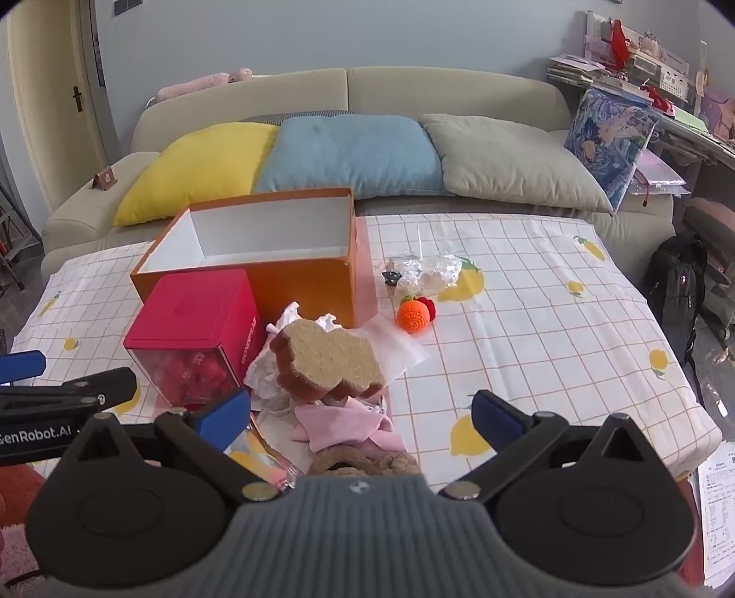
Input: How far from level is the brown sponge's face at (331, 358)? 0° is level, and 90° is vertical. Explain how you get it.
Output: Normal (right, down, forward): x=0.65, y=-0.60, z=-0.47
Up: x=-0.03, y=-0.75, z=-0.66
Result: 42 degrees.
